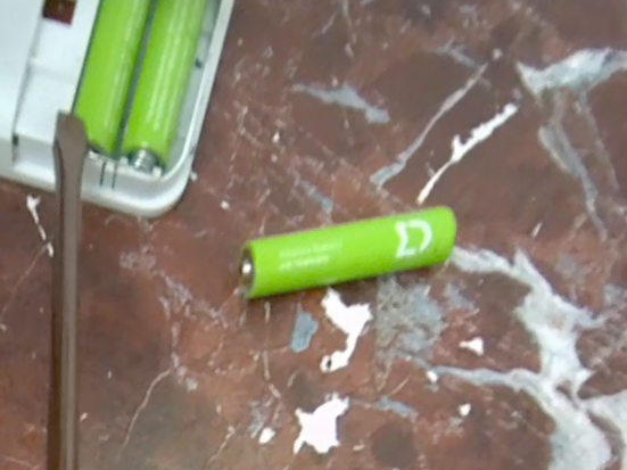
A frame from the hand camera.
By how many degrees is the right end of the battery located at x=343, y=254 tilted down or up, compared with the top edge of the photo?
12 deg up
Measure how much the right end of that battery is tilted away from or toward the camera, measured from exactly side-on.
26 deg away from the camera
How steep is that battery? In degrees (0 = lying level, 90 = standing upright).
1 deg
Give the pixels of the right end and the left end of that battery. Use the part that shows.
x=455, y=230 and x=240, y=275
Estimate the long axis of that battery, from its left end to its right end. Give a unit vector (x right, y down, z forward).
x=0.91, y=-0.10, z=0.41
